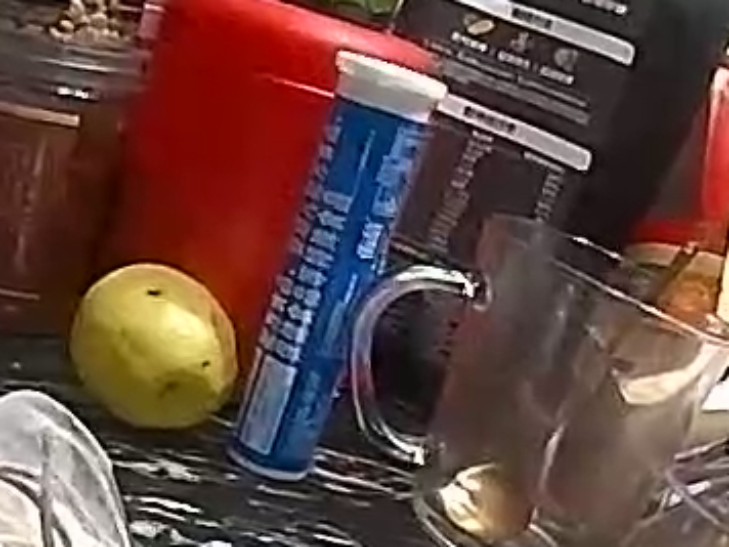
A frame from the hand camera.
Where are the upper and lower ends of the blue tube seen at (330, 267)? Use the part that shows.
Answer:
(401, 65) and (256, 472)
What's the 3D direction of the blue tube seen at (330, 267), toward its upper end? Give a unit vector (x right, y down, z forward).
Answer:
[0.35, -0.92, -0.19]
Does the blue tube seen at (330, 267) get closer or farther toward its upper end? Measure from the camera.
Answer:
Closer.
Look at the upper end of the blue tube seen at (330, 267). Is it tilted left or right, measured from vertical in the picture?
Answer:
Right.
